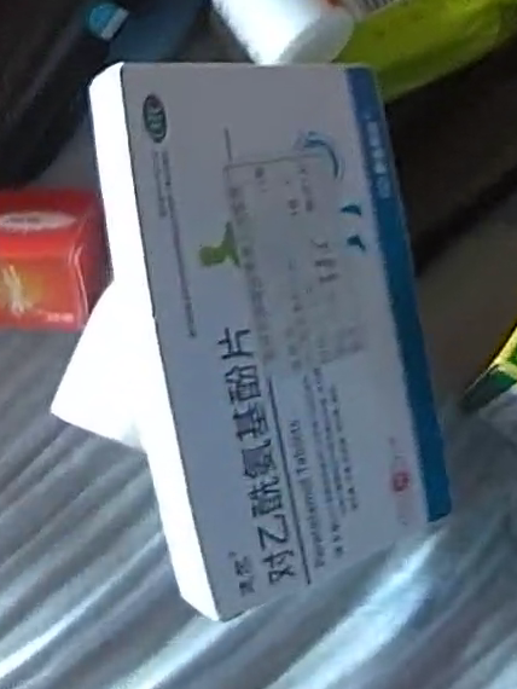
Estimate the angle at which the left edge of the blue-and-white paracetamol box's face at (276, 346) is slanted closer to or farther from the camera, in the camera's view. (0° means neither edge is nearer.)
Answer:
Closer by 29°
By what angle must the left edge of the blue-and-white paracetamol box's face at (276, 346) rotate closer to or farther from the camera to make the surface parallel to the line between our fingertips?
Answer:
Turn it farther from the camera by 30°
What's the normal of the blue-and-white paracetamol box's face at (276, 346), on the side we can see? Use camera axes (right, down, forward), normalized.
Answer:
(0.47, 0.00, -0.88)
